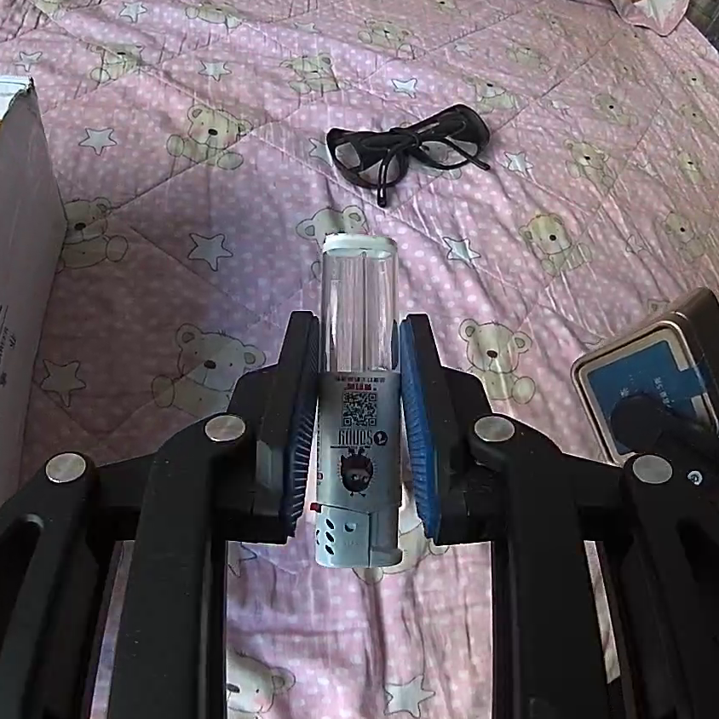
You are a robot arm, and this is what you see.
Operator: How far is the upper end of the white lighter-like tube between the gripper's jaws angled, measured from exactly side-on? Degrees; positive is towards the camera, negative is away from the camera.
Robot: -7
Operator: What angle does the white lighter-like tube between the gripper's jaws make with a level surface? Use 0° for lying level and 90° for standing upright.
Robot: 11 deg
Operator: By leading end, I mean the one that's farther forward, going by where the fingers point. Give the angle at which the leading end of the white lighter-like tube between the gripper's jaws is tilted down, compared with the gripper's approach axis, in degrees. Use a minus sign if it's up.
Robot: -45
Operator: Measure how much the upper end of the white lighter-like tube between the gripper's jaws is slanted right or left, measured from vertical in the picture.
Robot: 0 deg
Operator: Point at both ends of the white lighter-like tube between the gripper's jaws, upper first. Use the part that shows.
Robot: (357, 234) and (357, 567)
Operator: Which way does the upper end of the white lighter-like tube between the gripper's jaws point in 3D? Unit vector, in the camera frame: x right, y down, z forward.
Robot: [0.00, -0.98, 0.19]
